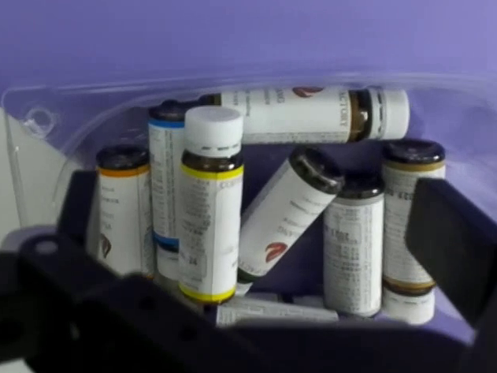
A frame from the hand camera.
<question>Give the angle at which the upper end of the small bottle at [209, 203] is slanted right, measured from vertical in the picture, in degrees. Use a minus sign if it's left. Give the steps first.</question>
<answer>Ends: upper [210, 106]; lower [208, 304]
Result: 1</answer>
